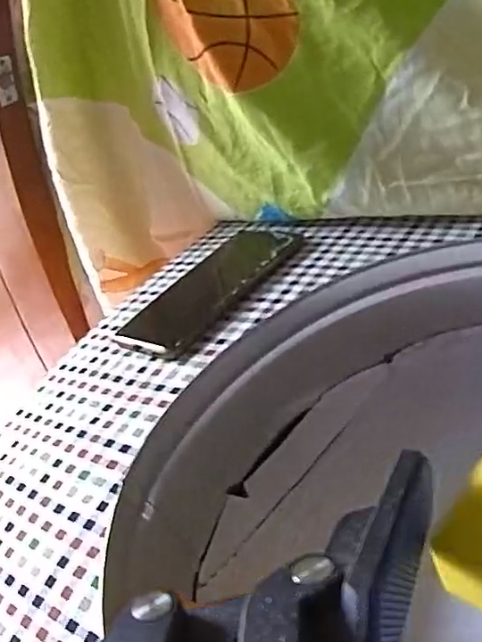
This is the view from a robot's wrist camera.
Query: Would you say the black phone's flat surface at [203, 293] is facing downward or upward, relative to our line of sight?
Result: up
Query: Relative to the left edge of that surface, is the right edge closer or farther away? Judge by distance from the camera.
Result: closer
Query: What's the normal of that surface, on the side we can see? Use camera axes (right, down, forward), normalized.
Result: x=-0.31, y=-0.81, z=-0.50
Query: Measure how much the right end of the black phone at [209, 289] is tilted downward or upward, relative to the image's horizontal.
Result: up by 38°
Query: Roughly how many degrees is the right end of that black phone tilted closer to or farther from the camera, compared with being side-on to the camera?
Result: farther by 30°
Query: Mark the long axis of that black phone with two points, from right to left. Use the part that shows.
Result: [294, 225] and [127, 357]
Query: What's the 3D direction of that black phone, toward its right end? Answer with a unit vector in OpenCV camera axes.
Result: x=0.67, y=-0.56, z=0.49
